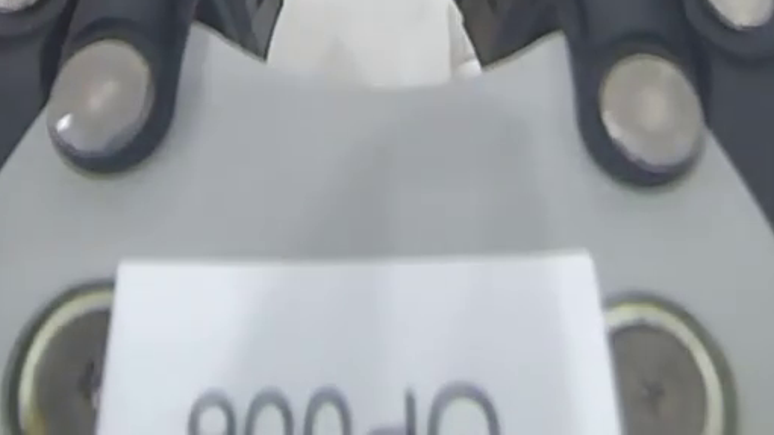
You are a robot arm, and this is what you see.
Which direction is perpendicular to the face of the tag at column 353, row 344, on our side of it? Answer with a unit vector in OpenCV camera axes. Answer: x=0.00, y=-0.30, z=-0.96
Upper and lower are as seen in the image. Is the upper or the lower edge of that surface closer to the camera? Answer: Lower
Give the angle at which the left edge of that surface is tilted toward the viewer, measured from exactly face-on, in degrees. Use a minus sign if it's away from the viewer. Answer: -2
